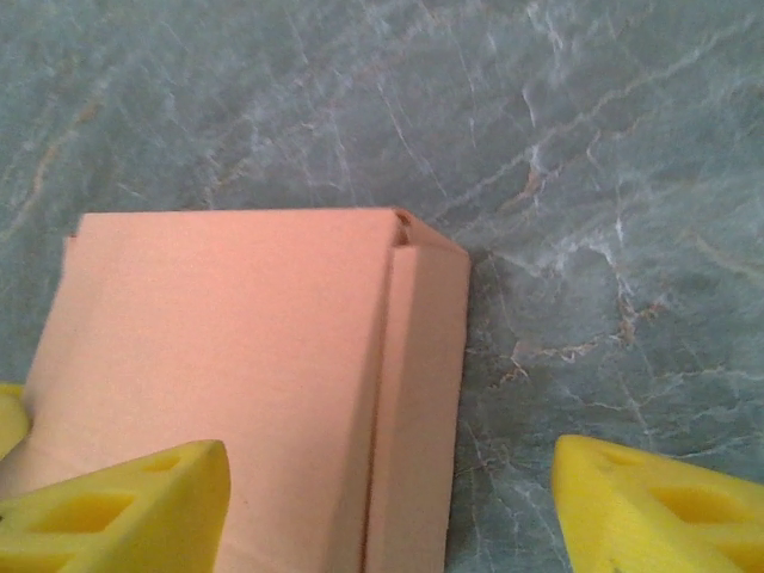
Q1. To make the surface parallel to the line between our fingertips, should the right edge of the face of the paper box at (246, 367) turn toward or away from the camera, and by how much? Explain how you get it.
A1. Normal (right, down, forward): [-0.50, -0.20, -0.84]
Line between the fingertips: [1.00, 0.00, -0.01]
Result: Turn it 30° away from the camera.

